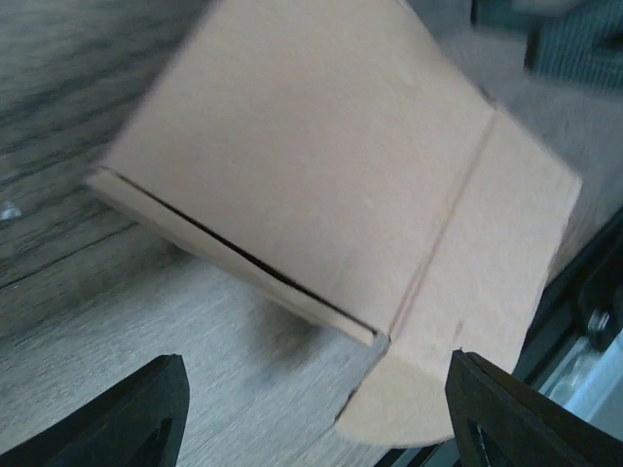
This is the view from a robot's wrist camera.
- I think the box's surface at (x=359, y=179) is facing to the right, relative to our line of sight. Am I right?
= Yes.
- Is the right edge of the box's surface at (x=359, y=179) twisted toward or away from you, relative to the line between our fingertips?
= Away.
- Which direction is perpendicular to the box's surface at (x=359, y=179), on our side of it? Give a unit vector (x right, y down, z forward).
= [0.40, -0.02, -0.92]
